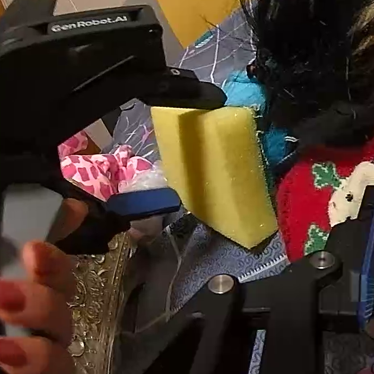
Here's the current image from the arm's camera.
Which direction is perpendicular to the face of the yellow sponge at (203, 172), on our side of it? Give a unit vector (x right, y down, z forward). x=-0.86, y=0.34, z=-0.37
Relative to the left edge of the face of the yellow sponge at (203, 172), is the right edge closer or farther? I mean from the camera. closer
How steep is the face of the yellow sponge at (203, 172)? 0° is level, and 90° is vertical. 57°
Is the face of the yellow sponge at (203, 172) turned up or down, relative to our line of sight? down
